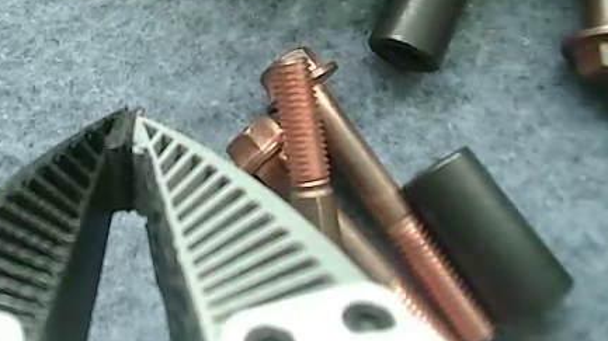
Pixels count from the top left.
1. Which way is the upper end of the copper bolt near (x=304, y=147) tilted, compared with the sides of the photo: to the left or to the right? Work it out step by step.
Ends: upper (x=284, y=58); lower (x=326, y=243)
Result: left
